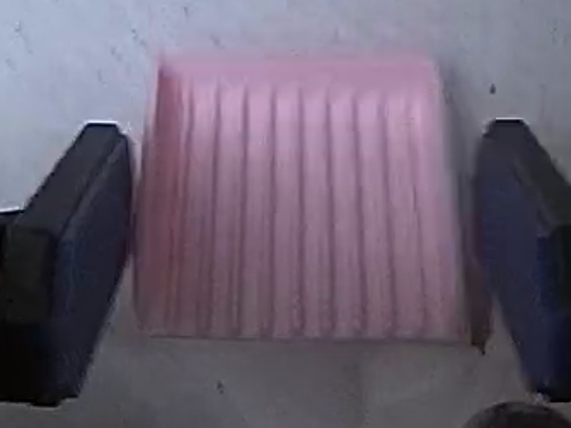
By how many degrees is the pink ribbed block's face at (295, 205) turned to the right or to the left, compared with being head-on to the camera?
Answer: left by 1 degree
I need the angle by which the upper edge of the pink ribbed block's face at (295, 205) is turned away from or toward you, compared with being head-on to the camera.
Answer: away by 18 degrees
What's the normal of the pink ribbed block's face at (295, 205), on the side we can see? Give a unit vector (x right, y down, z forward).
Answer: x=-0.03, y=-0.31, z=-0.95
